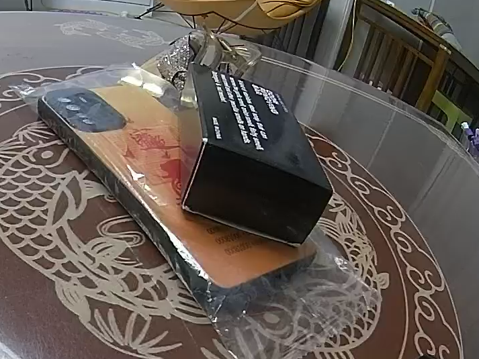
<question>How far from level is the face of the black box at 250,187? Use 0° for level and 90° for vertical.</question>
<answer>89°</answer>
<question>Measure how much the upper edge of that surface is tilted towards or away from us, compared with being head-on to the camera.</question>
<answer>35° towards</answer>
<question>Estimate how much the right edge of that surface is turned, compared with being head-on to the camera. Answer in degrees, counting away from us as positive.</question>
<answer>11</answer>
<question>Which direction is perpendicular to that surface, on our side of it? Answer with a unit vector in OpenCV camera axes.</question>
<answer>x=0.14, y=0.55, z=-0.82</answer>
